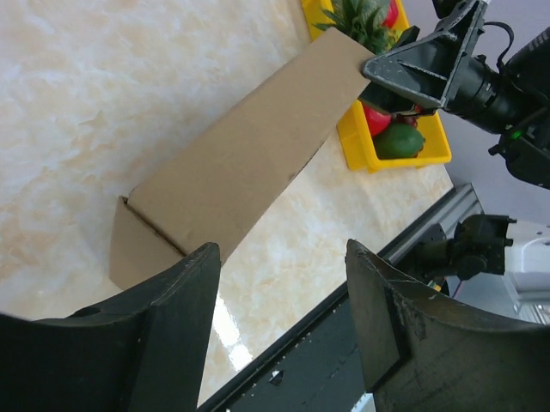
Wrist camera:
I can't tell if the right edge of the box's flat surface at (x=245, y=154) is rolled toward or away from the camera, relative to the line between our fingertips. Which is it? away
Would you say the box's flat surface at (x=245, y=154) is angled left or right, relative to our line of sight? right
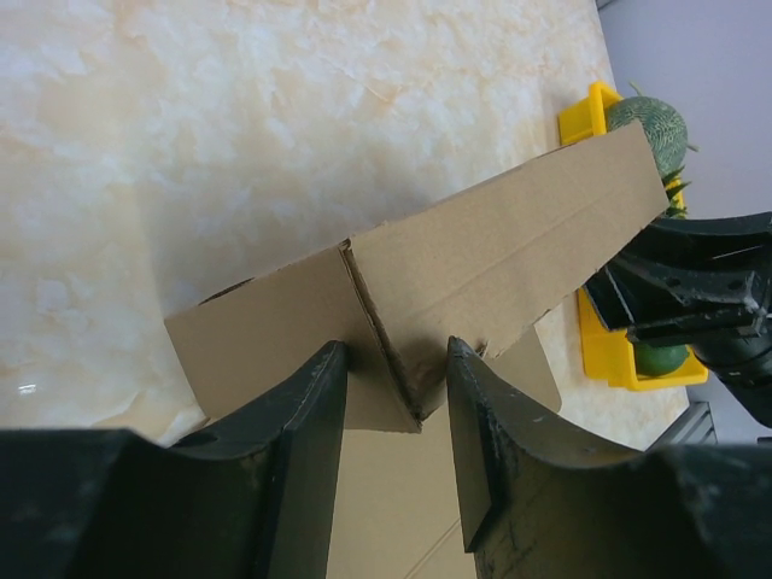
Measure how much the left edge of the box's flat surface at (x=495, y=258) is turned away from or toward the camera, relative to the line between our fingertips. 40 degrees toward
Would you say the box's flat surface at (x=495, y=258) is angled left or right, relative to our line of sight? right
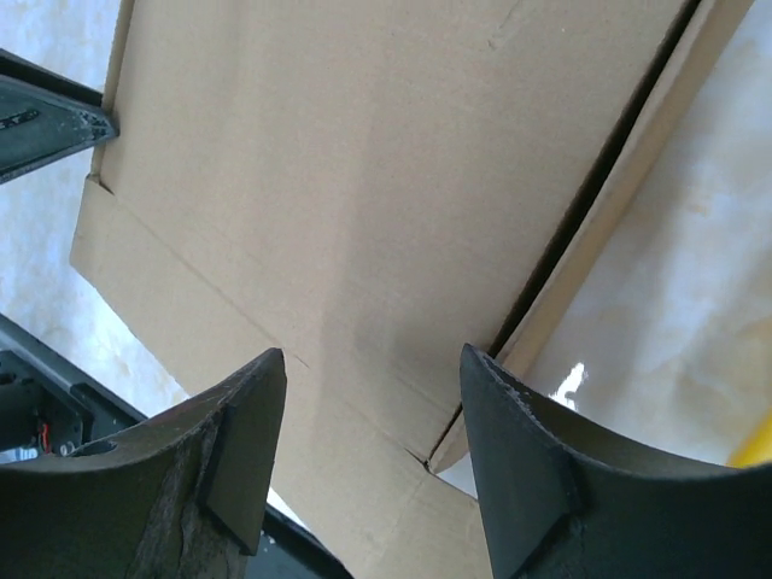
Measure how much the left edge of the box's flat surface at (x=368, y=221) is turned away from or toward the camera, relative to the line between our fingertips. 35 degrees away
